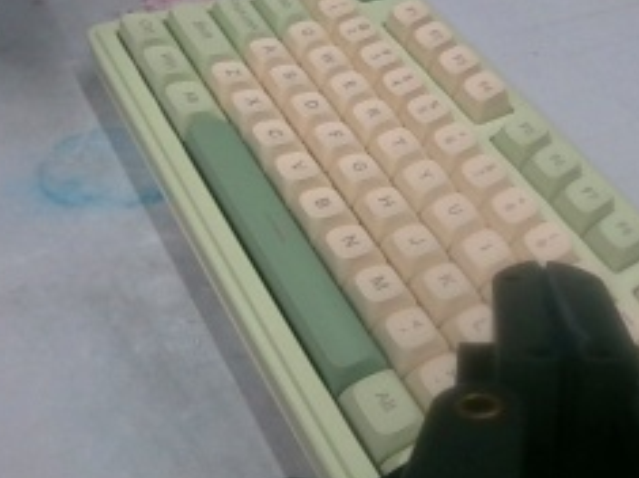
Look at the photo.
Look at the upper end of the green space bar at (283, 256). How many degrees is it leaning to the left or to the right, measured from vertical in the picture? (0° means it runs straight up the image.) 31° to the left
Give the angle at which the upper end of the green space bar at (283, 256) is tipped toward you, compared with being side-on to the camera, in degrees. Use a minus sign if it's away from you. -39
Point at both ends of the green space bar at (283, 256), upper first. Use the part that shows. (197, 116) and (360, 383)
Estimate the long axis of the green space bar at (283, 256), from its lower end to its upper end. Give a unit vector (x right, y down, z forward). (-0.43, -0.68, 0.60)
